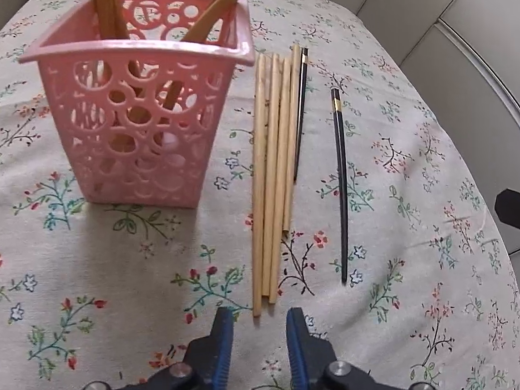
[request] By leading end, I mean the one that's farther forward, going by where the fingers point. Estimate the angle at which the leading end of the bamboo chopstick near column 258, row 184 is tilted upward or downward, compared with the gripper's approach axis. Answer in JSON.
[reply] {"direction": "up", "degrees": 52}
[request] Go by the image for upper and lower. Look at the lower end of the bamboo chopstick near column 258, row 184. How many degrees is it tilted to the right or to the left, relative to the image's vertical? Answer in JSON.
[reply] {"direction": "left", "degrees": 1}
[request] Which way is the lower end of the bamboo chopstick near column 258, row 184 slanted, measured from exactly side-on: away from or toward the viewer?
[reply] Toward
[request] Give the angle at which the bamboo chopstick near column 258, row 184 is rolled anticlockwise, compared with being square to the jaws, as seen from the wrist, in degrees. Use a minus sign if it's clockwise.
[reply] -1
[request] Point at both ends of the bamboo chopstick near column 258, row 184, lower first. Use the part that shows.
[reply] column 256, row 316 and column 261, row 54
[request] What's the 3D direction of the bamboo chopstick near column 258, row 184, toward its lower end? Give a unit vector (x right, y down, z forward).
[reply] [-0.01, 0.84, -0.54]
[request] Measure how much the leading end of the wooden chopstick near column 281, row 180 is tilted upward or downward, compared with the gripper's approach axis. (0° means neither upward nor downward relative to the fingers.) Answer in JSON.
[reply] {"direction": "up", "degrees": 52}
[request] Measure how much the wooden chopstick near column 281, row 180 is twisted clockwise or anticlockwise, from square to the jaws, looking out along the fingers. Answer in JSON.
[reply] {"direction": "clockwise", "degrees": 7}
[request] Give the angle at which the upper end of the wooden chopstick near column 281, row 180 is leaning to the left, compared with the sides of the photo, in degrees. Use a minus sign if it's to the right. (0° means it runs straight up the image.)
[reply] -3
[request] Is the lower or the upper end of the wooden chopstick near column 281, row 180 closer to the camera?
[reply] Lower
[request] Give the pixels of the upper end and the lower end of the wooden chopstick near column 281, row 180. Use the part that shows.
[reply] column 287, row 57 and column 272, row 304
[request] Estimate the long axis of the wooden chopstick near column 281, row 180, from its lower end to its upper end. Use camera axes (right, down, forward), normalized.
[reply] [0.09, -0.83, 0.55]
